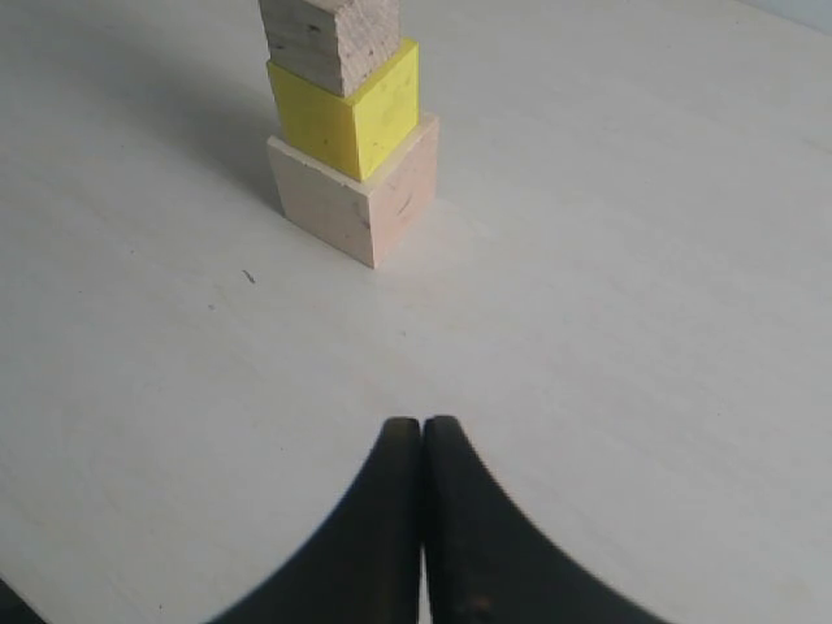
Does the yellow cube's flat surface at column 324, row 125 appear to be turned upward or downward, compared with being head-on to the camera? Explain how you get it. Normal (right, down, forward): [-0.54, 0.74, -0.41]
Result: downward
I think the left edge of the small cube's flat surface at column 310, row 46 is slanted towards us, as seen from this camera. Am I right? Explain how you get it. Normal (right, down, forward): [-0.52, 0.73, -0.44]
Result: no
